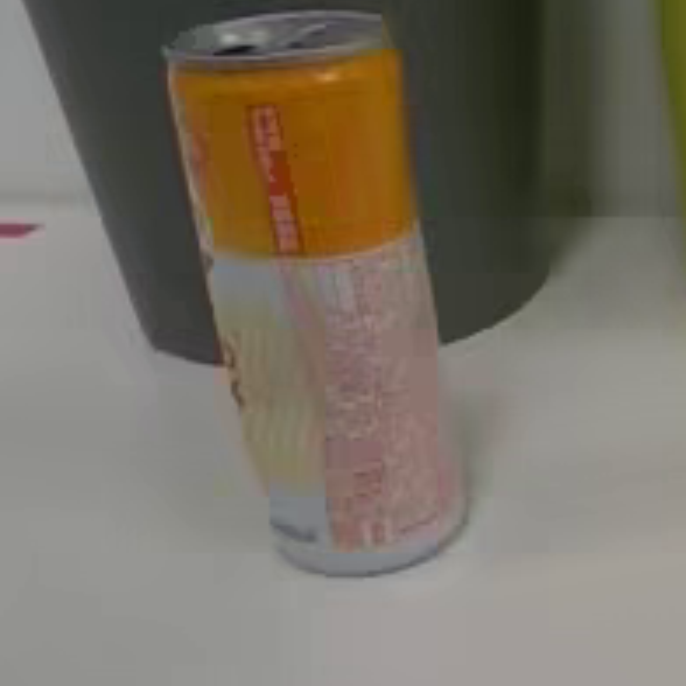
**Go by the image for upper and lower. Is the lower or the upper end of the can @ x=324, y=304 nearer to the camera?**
upper

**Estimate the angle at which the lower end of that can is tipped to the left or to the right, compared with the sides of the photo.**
10 degrees right

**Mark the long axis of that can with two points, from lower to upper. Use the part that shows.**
x=371, y=573 and x=275, y=13

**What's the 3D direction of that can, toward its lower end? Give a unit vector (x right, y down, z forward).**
x=0.13, y=0.91, z=0.38

